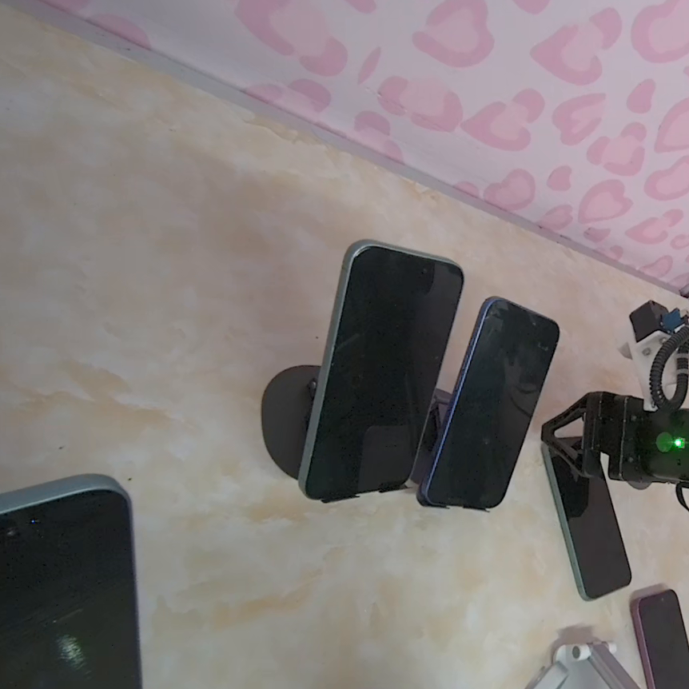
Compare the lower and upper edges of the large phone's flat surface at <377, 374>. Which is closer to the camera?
The upper edge.
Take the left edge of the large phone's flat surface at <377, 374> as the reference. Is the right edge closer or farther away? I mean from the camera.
Farther away.
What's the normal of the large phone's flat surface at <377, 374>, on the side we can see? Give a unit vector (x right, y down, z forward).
(0.40, 0.39, -0.83)
